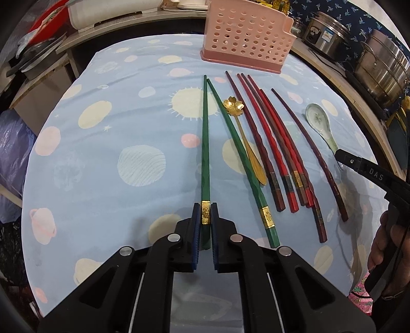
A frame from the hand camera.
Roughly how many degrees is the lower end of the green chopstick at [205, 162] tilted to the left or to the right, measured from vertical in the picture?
0°

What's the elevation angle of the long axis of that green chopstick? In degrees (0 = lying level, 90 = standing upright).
2°

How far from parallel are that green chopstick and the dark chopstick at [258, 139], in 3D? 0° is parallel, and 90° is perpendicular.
9°

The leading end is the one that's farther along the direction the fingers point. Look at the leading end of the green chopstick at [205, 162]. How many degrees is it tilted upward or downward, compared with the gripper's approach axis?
up by 45°

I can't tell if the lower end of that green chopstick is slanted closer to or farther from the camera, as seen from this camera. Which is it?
closer

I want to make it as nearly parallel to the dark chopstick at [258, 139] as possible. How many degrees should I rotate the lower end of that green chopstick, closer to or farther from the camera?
turn it farther from the camera by 3°

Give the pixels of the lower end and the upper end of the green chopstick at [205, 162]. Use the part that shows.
[206, 249] and [205, 75]

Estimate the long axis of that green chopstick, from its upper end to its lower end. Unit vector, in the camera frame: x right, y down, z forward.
[0.00, 0.87, -0.50]

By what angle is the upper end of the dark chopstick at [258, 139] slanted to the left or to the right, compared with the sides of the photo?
left by 22°

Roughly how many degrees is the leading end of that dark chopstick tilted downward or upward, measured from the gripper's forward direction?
up by 47°

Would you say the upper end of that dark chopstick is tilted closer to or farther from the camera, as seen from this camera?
farther

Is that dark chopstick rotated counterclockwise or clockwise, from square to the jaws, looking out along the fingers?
CCW

